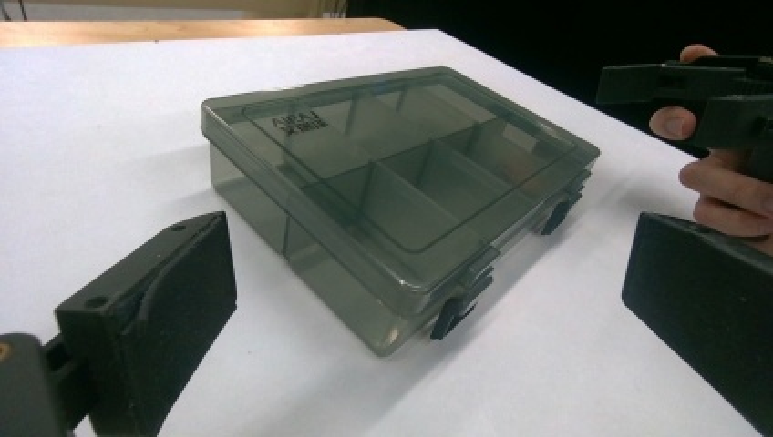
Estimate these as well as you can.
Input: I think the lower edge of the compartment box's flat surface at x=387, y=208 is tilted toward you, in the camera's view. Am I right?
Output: Yep
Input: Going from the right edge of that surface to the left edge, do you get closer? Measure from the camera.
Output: Yep
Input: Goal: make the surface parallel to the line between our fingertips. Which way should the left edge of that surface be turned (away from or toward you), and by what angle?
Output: Turn it away from me by 15 degrees
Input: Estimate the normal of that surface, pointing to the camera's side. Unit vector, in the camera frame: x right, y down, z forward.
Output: (0.26, -0.76, -0.60)
